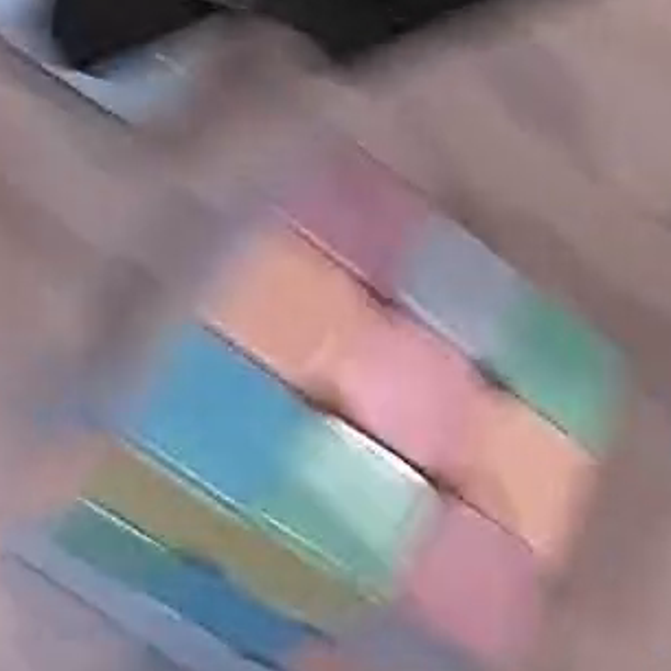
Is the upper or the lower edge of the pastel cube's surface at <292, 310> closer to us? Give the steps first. Normal (right, down, forward): (0.46, -0.30, -0.83)
Result: lower
